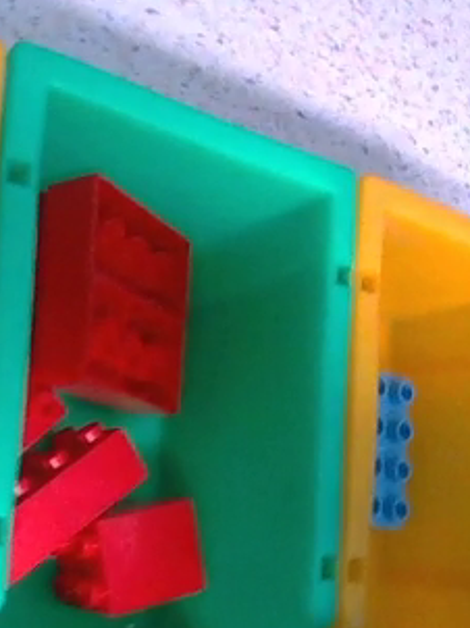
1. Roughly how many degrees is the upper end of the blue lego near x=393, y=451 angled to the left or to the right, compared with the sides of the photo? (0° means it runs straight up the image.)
Right by 2°
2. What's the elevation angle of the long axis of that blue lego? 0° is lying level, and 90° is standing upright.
1°
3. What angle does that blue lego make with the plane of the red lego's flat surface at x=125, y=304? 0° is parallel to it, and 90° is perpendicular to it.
5°
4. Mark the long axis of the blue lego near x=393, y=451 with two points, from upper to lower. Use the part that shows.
x=395, y=373 and x=390, y=529
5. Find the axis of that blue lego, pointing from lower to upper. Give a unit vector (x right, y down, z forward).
x=0.02, y=-0.97, z=0.26
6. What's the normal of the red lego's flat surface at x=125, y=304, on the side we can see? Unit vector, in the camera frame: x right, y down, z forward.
x=0.88, y=-0.02, z=-0.48
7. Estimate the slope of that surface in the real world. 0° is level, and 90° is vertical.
21°
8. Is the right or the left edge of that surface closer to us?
Left
